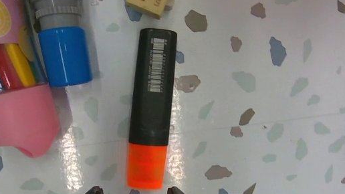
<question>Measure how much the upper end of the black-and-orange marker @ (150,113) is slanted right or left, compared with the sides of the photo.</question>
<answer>5 degrees right</answer>
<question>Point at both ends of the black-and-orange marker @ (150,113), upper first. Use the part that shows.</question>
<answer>(158,28) and (144,189)</answer>
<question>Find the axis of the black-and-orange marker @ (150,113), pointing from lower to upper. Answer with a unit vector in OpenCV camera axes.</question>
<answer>(0.09, -1.00, -0.01)</answer>
